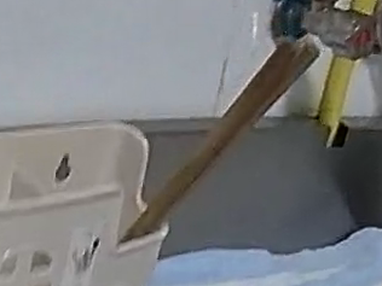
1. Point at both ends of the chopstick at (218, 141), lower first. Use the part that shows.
(126, 244) and (308, 38)
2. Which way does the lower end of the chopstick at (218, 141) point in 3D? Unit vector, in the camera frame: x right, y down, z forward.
[-0.53, 0.61, 0.59]
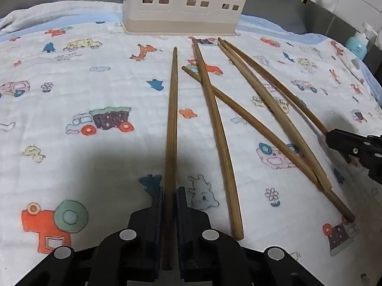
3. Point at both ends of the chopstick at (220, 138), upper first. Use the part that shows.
(192, 38) and (239, 240)
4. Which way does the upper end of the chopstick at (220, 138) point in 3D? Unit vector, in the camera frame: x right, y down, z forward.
[-0.10, -0.80, 0.58]
